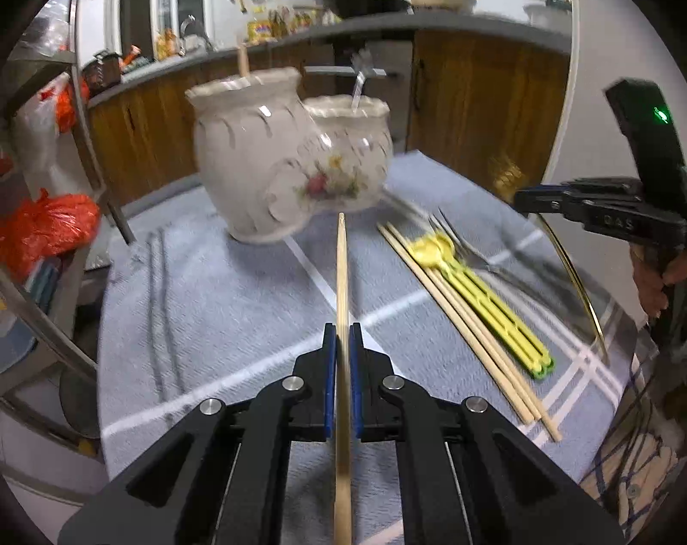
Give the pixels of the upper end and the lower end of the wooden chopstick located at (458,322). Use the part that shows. (377,224) and (529,424)
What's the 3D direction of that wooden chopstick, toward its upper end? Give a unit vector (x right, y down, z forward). [-0.39, -0.66, 0.64]
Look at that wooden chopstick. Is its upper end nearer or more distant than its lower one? more distant
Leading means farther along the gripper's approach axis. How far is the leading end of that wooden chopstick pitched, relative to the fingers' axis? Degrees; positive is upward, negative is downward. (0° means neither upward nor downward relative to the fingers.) 29
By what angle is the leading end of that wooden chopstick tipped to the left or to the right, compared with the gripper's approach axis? to the left by 25 deg
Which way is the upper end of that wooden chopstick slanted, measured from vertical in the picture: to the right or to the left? to the left
